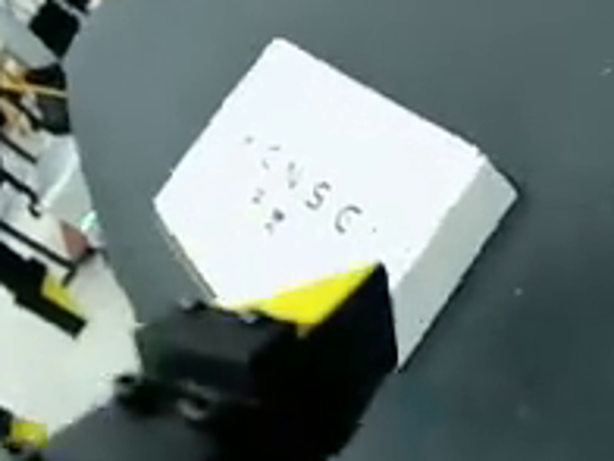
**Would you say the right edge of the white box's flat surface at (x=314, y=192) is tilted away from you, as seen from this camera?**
Nope

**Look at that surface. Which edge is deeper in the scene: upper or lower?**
Upper

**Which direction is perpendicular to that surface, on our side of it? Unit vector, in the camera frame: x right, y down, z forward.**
(-0.63, -0.40, -0.67)

